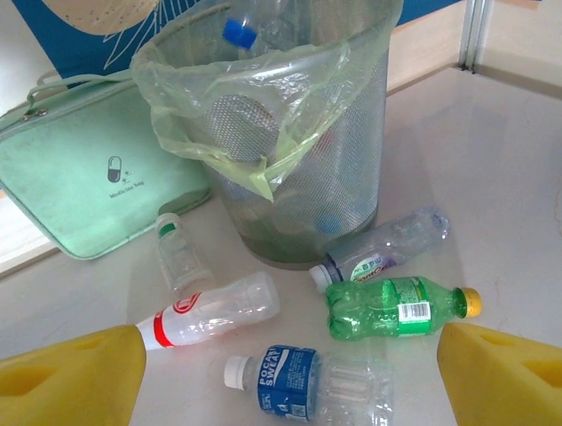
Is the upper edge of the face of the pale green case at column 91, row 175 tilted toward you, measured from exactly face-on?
yes
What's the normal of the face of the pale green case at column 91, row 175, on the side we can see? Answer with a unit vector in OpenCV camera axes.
(0.51, 0.50, -0.70)
